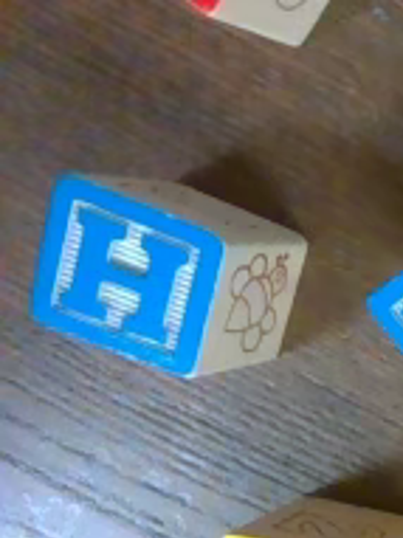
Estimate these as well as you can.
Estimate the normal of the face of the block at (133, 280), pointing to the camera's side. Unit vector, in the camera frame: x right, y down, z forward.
[-0.54, 0.08, -0.84]

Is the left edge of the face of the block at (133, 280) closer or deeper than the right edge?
Deeper

